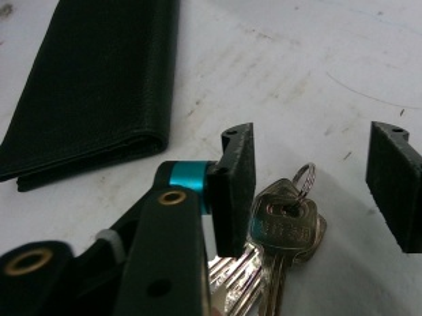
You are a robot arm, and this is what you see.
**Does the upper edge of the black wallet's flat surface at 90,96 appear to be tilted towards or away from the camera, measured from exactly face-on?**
Away.

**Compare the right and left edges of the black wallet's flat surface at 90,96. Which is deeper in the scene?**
Left.

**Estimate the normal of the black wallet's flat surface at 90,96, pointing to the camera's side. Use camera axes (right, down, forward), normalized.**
(-0.44, -0.46, -0.77)

